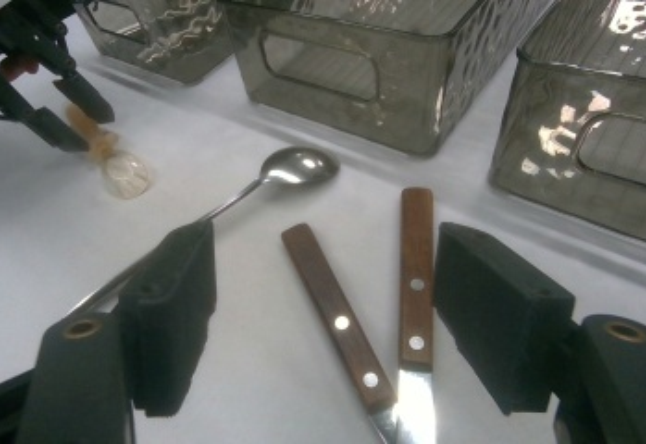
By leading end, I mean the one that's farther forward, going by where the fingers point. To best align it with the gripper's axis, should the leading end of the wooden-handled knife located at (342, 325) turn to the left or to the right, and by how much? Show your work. Ends: upper (293, 227); lower (399, 439)
Axis, lower to upper (right, down, forward): (-0.40, -0.70, 0.60)
Fingers: (-0.09, -0.31, 0.95)
Result: turn it to the right by 23°
